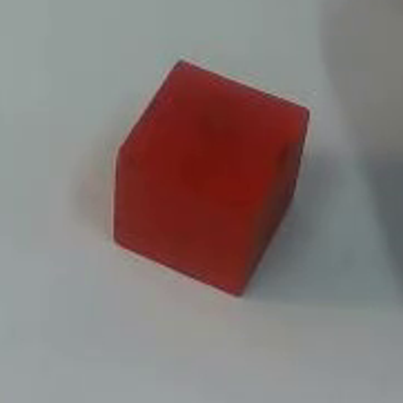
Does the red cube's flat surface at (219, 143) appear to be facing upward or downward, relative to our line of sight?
up
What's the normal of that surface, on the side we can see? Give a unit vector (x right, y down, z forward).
(0.07, -0.57, -0.82)
